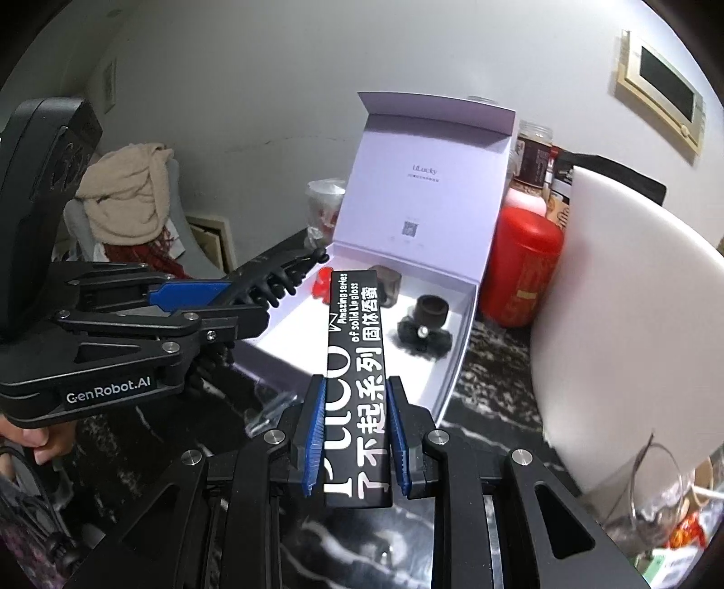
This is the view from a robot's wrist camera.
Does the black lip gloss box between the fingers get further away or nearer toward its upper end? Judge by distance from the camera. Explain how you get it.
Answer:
Ends: upper column 350, row 270; lower column 359, row 508
Axis, lower to upper (right, down, forward): [-0.05, -0.76, 0.64]
Result: further away
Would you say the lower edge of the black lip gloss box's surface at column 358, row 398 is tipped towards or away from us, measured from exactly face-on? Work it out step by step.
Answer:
Normal (right, down, forward): [-0.02, -0.64, -0.77]
Result: towards
